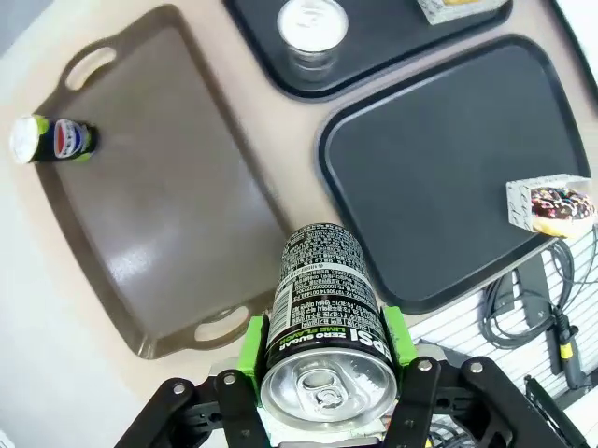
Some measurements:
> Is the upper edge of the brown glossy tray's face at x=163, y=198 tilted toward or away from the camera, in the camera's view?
toward
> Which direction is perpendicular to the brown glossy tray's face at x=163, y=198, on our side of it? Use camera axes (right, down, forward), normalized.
(-0.06, 0.21, -0.98)
